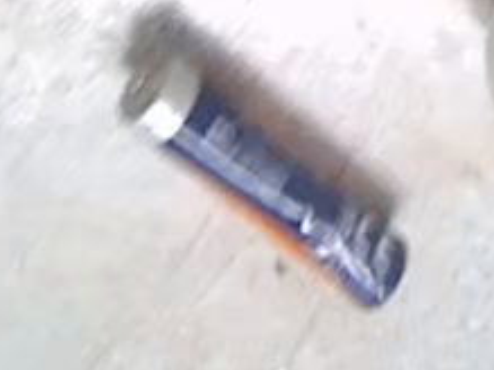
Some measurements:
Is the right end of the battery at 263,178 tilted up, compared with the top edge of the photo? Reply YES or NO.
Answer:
NO
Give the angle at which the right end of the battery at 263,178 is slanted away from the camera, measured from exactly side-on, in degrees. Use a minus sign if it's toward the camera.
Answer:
26
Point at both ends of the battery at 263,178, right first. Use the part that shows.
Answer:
398,286 and 134,74
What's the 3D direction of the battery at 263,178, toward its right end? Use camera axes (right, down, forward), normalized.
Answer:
(0.74, 0.51, 0.44)
